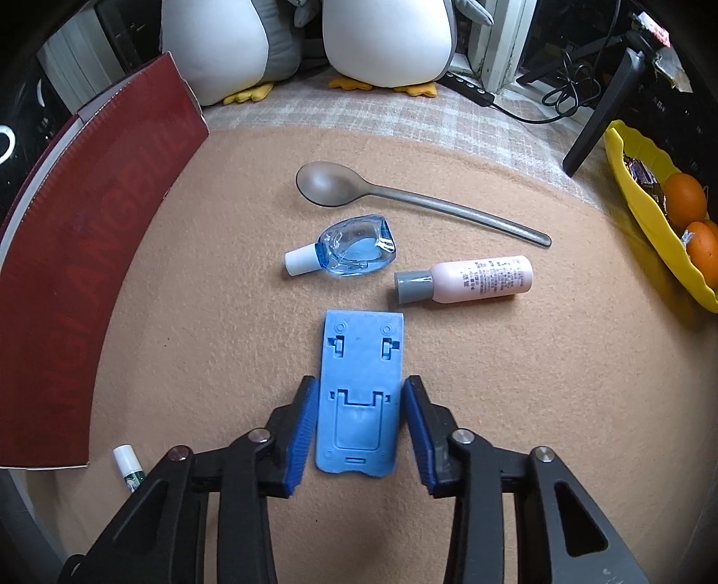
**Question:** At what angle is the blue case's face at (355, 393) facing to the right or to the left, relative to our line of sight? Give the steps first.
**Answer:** Normal (right, down, forward): (-0.04, -0.31, -0.95)
Result: left by 3 degrees

